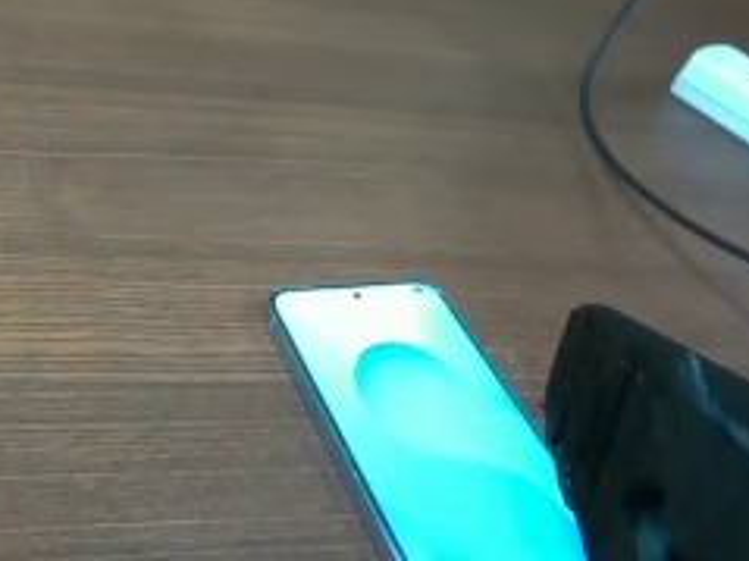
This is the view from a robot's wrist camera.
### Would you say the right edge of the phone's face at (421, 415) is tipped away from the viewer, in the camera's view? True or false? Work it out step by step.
Normal (right, down, forward): (0.35, -0.69, -0.64)
Result: true

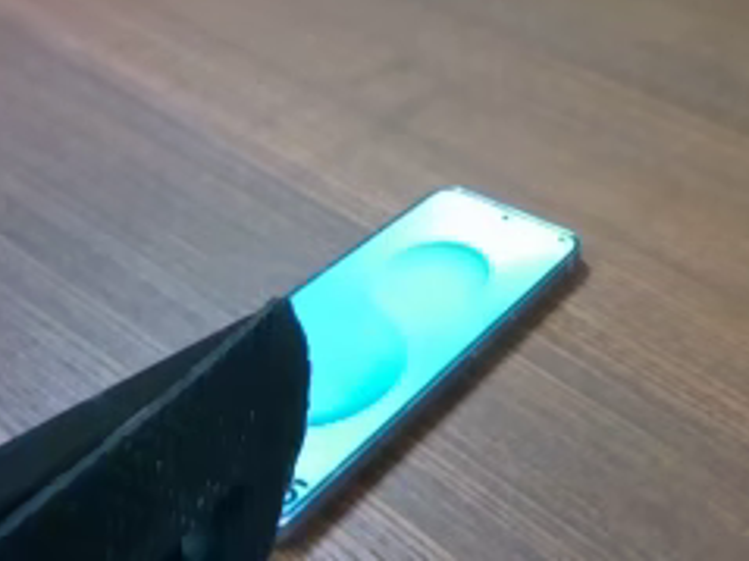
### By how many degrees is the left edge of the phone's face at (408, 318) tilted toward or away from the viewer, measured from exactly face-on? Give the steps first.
Normal (right, down, forward): (-0.10, -0.77, -0.62)
Result: 8 degrees away

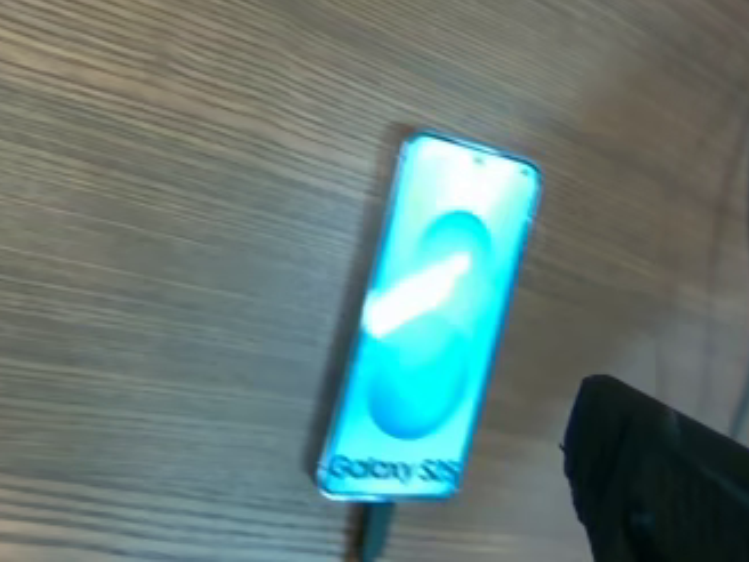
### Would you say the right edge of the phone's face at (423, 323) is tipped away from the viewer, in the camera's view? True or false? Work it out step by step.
Normal (right, down, forward): (0.55, 0.26, -0.79)
Result: true

